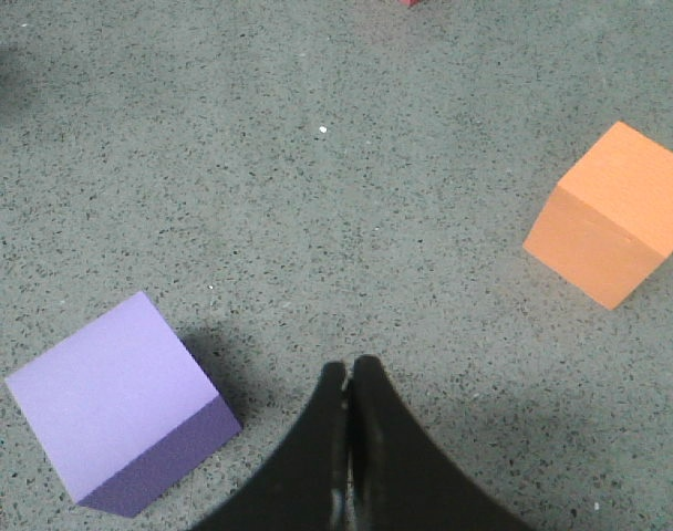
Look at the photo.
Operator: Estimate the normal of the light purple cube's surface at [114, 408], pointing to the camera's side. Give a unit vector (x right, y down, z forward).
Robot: [0.01, -0.47, -0.89]
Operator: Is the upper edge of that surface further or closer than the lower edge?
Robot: further
